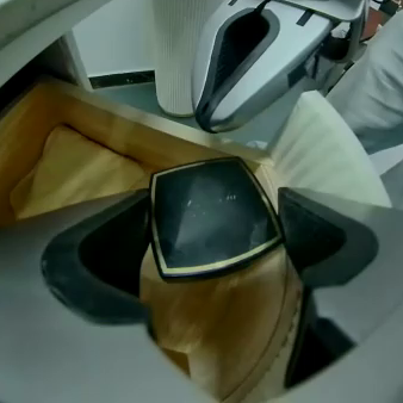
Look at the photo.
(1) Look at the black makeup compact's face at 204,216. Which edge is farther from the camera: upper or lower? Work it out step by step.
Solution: Normal (right, down, forward): (-0.10, -0.41, -0.91)
Result: upper
